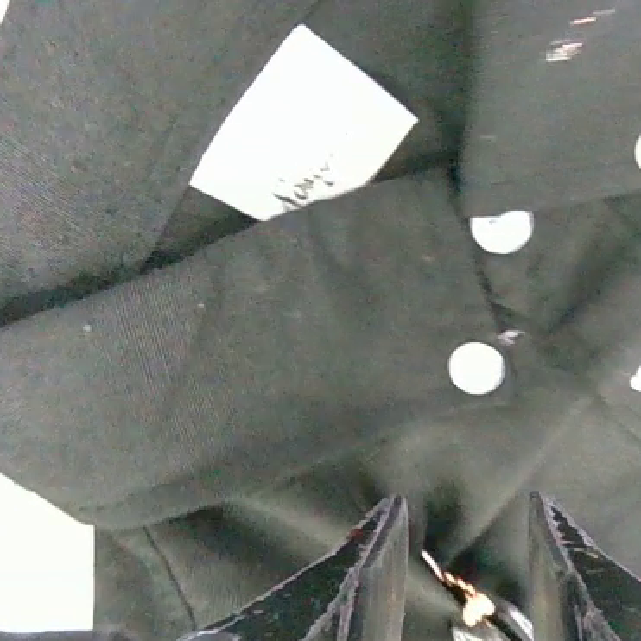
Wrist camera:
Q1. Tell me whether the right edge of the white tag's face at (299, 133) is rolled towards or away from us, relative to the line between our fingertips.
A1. away from us

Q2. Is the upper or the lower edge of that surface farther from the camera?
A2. the lower edge

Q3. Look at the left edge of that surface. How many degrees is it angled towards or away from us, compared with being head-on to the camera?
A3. towards us by 8 degrees

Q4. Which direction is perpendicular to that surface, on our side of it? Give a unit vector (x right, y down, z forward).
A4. (0.17, 0.55, -0.82)

